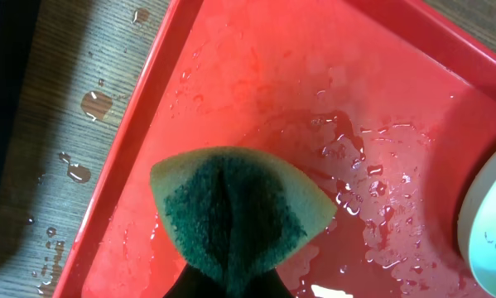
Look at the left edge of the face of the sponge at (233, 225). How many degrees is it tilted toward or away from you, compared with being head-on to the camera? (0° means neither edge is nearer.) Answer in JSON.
{"direction": "toward", "degrees": 2}
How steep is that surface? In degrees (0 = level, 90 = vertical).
39 deg
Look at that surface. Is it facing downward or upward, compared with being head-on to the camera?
up
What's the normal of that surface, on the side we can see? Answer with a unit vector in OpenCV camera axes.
[0.08, -0.41, -0.91]
